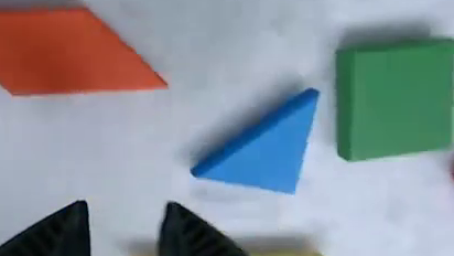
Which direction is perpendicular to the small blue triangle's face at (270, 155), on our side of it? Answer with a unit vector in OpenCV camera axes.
x=0.30, y=0.28, z=-0.91
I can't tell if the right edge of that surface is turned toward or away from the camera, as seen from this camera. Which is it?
Away from the camera.
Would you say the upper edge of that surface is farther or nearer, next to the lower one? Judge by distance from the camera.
Nearer.
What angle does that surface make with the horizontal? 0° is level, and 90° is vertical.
3 degrees.
